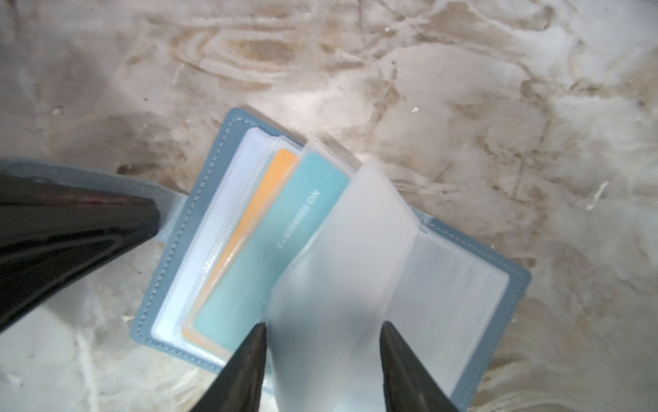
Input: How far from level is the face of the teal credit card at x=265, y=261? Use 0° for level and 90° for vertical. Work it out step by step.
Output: Normal (right, down, forward): (0.08, 0.04, -1.00)
Up: (0.12, 0.07, -0.99)
Result: 3 deg
